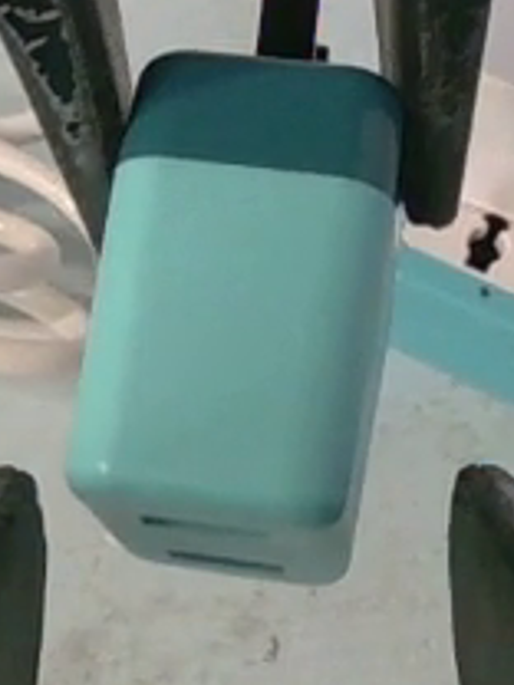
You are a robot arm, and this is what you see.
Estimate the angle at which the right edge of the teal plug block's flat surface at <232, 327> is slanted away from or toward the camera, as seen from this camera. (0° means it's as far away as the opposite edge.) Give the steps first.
Normal (right, down, forward): x=-0.03, y=-0.24, z=-0.97
Result: toward by 3 degrees

